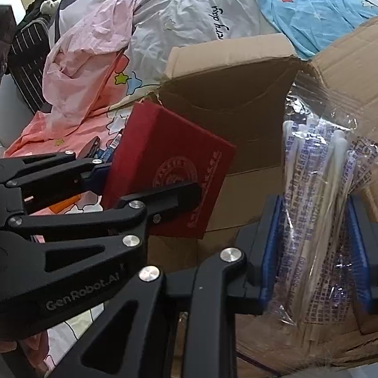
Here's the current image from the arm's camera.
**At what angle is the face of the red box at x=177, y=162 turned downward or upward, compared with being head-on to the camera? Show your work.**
Normal (right, down, forward): x=0.48, y=0.39, z=-0.79
Result: Down by 21°.

